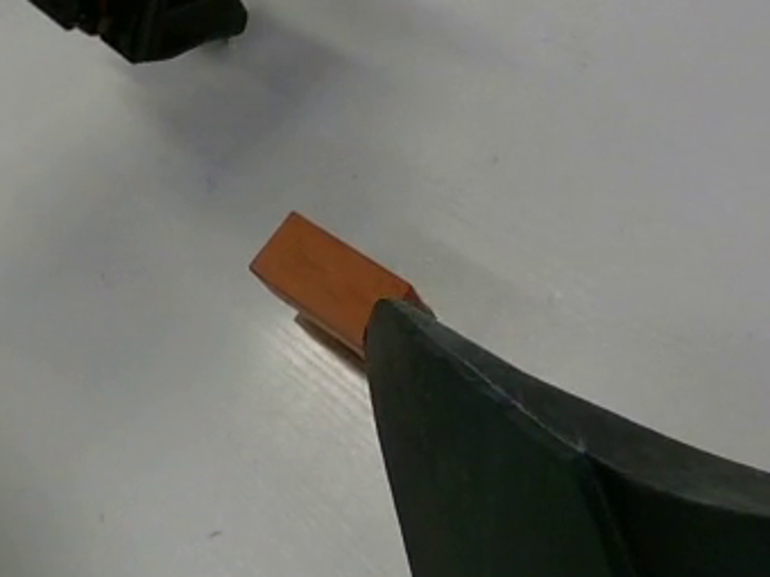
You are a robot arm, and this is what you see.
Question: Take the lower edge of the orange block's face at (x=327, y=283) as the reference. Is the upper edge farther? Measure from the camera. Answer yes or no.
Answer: Yes.

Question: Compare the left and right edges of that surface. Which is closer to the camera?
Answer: The right edge.

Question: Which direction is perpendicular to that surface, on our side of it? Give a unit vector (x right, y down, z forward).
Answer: [-0.23, -0.35, -0.91]

